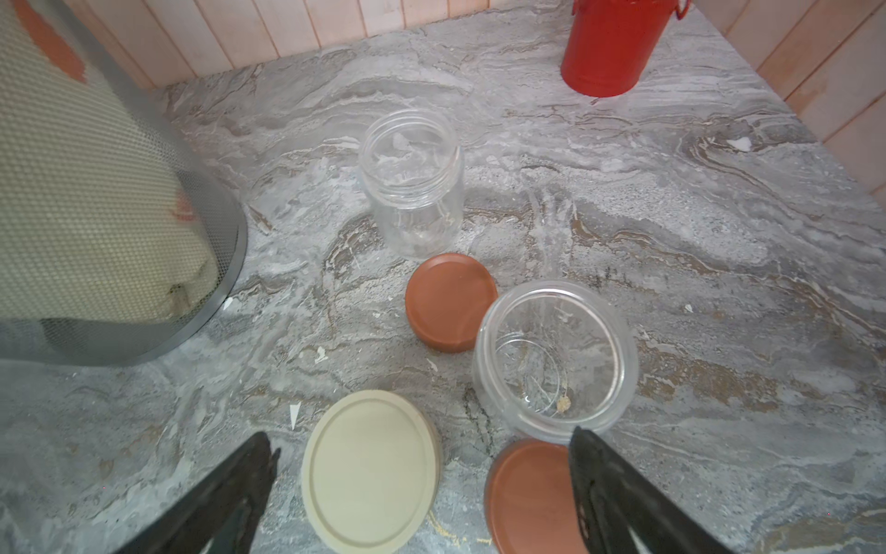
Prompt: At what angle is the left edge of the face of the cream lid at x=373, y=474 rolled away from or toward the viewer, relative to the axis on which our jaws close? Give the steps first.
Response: Normal (right, down, forward): [-0.07, -0.41, -0.91]
Line between the fingertips: [1.00, 0.01, 0.05]
Result: away by 7 deg

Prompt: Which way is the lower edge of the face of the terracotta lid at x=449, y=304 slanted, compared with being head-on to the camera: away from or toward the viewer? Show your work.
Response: Normal (right, down, forward): [-0.04, -0.43, -0.90]
Result: toward

